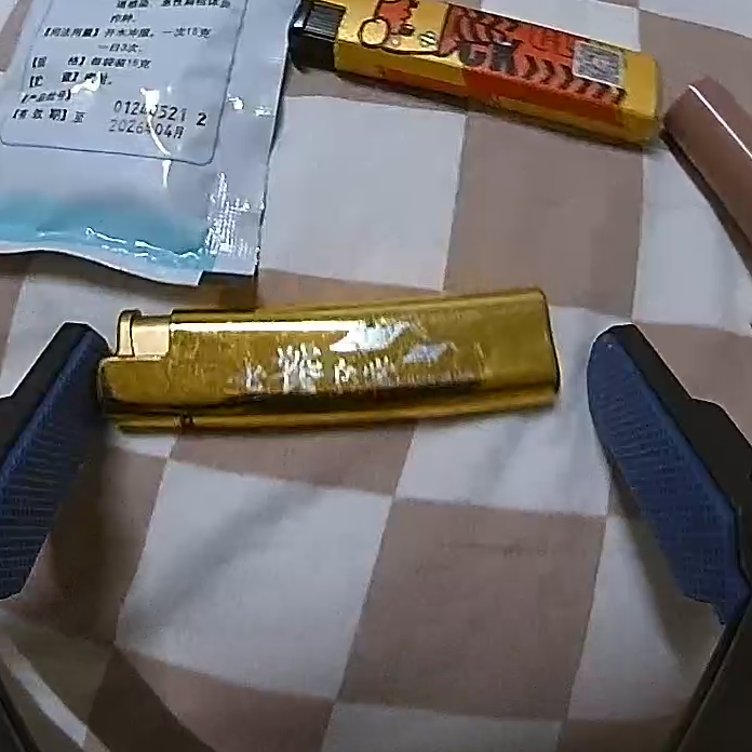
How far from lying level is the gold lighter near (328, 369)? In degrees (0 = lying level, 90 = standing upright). 0 degrees
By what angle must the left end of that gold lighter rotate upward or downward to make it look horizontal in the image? Turn it 5 degrees up
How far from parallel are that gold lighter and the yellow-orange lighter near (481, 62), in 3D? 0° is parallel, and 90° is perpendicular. 22 degrees
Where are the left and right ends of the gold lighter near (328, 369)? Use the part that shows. (99, 379) and (557, 342)
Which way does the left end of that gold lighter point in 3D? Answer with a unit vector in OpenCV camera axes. (-0.99, 0.10, -0.03)
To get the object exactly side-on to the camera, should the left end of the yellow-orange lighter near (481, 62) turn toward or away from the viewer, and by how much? 0 degrees
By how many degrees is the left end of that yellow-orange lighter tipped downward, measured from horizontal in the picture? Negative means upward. -15
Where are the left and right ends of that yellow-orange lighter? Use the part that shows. (296, 16) and (663, 113)
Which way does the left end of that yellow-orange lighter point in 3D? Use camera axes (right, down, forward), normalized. (-0.96, -0.29, 0.02)
